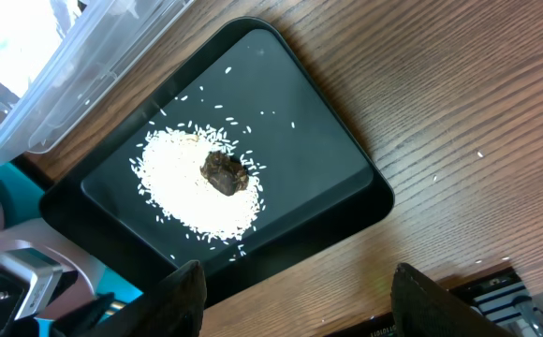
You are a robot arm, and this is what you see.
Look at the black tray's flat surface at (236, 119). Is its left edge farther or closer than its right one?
Farther.
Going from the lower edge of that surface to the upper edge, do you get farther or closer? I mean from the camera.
Closer.
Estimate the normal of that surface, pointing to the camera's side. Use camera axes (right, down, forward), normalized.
x=-0.13, y=0.49, z=-0.86
